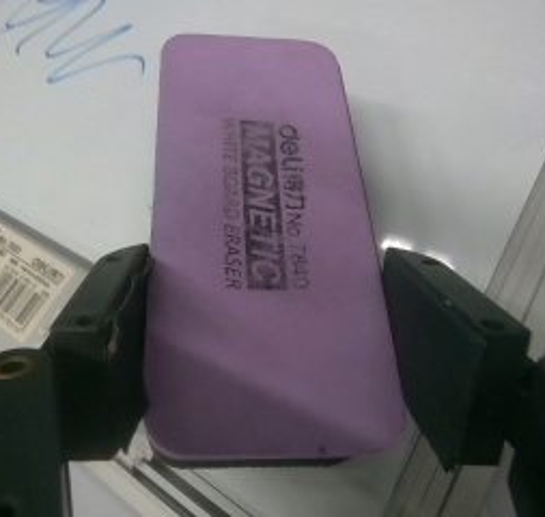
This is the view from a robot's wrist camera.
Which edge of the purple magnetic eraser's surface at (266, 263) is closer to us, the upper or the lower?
The lower edge
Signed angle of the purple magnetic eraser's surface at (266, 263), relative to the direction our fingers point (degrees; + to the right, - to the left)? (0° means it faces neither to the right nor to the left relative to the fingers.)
4
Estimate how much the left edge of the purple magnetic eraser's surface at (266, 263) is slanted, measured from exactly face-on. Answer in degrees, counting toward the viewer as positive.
9
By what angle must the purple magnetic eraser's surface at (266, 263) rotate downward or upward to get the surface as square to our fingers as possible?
Turn it downward by 45°
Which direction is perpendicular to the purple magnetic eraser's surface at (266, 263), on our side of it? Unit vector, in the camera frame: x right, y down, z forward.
x=0.16, y=-0.45, z=-0.88
